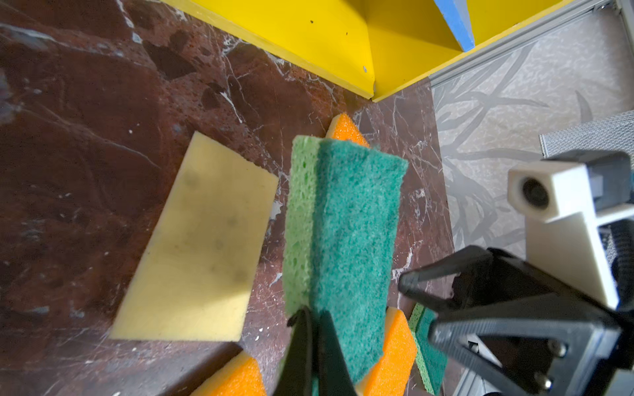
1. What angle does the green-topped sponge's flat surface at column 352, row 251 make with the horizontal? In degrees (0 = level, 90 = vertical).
15°
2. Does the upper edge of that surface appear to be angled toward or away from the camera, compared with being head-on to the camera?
toward
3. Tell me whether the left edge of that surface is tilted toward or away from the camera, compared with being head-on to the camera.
toward
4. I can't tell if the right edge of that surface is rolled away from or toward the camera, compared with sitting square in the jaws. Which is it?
away
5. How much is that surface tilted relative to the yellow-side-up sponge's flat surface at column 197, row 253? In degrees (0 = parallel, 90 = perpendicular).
15°
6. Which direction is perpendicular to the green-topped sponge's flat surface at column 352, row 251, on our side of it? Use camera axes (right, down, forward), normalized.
[0.70, 0.12, -0.70]
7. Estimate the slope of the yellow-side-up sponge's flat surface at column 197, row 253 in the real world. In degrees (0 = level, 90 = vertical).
0°
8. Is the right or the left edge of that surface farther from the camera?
right
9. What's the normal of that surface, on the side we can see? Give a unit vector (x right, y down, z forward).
[0.70, -0.14, -0.70]
